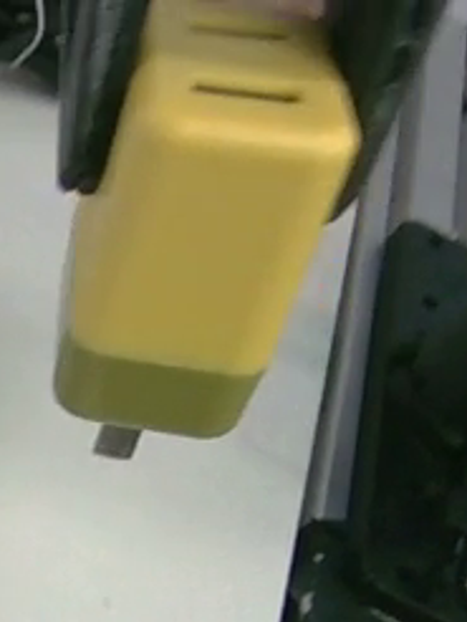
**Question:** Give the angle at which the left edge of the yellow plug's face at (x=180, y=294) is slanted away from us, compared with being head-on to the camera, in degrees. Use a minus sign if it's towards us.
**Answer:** -5

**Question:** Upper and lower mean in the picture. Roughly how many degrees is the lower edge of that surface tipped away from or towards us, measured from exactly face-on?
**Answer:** away from us by 32 degrees

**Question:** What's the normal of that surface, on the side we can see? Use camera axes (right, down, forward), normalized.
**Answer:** x=0.11, y=0.54, z=-0.84

